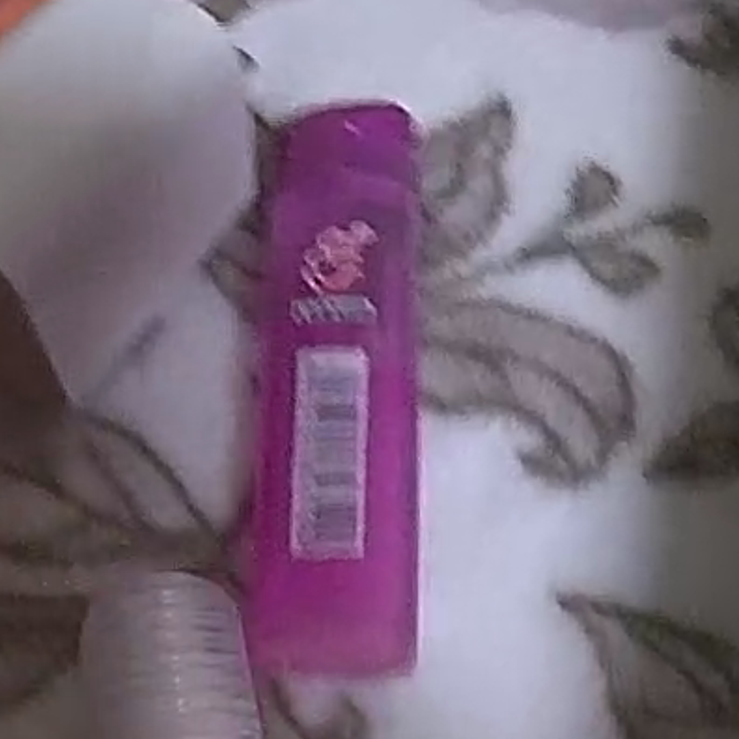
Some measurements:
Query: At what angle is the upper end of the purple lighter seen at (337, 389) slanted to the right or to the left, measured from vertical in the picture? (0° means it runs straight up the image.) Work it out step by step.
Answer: Ends: upper (339, 102); lower (328, 676)
Result: Right by 1 deg
